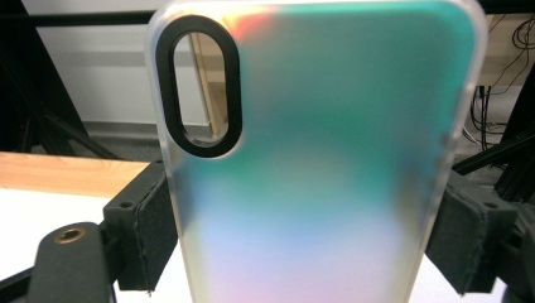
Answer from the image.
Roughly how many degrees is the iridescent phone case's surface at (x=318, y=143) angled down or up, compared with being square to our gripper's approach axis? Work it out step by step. Normal (right, down, forward): x=-0.03, y=0.45, z=-0.89
Fingers: x=-0.01, y=-0.31, z=0.95
Result: 9° down
